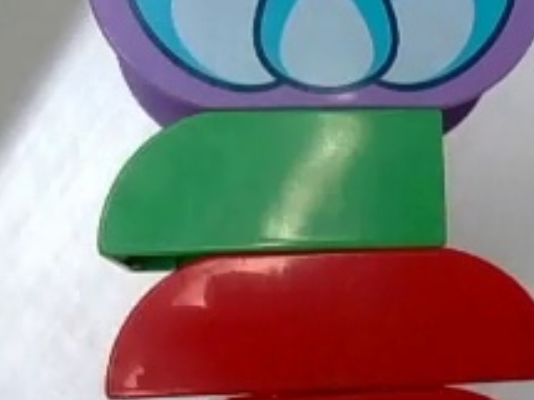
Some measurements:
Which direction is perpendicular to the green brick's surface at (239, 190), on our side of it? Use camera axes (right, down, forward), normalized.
(-0.04, -0.31, -0.95)
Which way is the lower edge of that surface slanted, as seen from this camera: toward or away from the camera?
Toward the camera
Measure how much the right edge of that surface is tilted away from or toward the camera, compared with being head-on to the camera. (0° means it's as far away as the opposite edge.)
4 deg toward the camera
